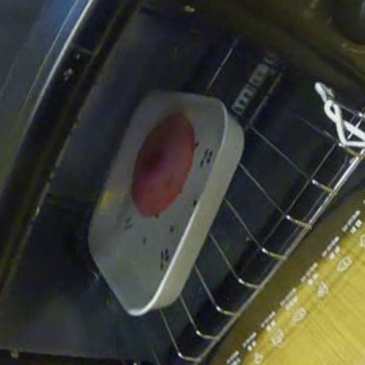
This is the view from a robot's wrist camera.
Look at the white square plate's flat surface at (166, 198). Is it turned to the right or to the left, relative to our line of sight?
Left
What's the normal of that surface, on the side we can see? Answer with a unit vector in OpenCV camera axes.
x=-0.83, y=-0.32, z=-0.46
